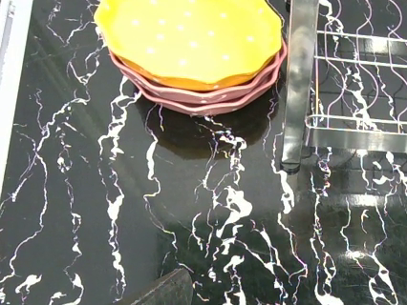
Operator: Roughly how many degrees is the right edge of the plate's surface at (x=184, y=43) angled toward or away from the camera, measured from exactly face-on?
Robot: 2° toward the camera
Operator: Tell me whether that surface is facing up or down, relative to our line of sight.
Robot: Up
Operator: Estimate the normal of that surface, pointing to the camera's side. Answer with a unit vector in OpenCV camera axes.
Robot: [-0.02, -0.66, -0.75]
